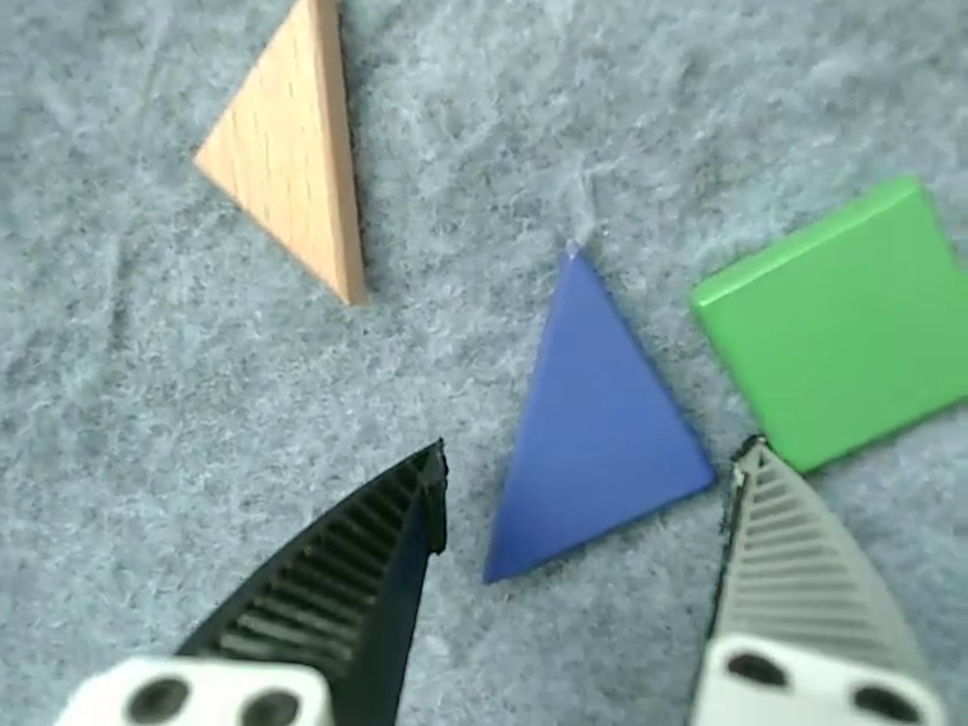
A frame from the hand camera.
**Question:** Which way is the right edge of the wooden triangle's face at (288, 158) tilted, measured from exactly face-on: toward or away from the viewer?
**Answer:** Toward the viewer

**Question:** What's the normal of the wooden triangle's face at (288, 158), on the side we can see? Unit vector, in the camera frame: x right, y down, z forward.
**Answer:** (-0.20, 0.29, -0.94)

